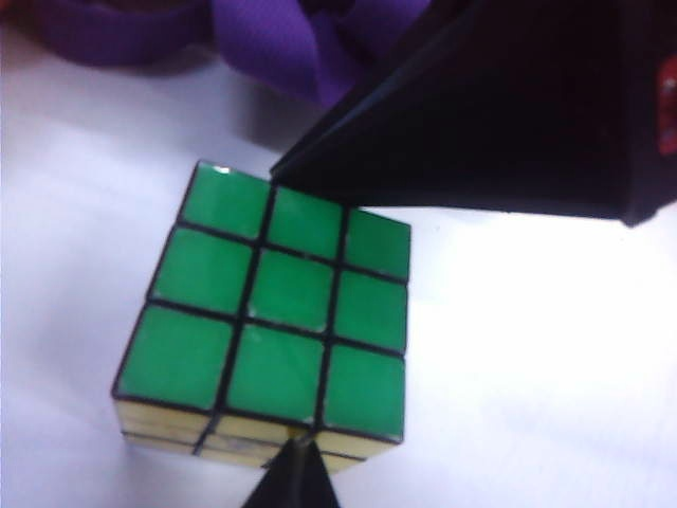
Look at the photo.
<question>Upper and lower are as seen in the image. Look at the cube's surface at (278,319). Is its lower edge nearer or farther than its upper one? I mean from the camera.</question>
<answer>nearer</answer>
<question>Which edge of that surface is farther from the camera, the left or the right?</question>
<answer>right</answer>
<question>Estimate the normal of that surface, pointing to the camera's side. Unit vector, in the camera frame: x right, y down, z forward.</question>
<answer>x=0.30, y=-0.45, z=-0.84</answer>
